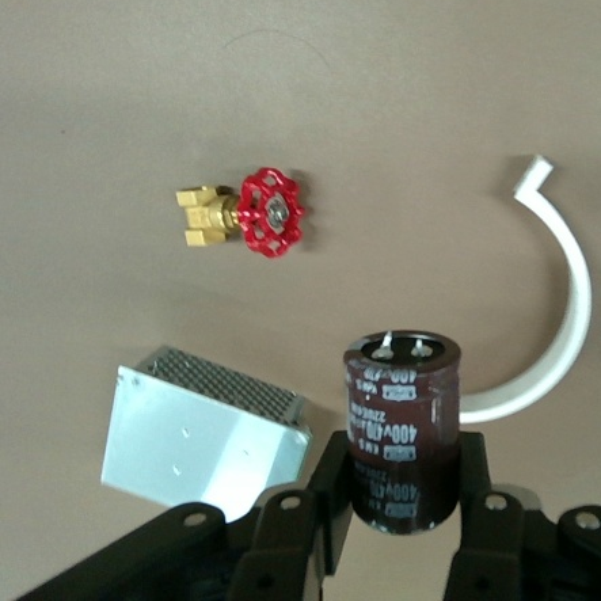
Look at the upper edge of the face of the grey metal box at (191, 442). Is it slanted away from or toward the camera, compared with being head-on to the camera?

Toward the camera.

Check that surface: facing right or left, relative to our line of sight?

Left.

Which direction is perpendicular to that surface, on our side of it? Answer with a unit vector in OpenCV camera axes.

(-0.31, 0.32, -0.89)

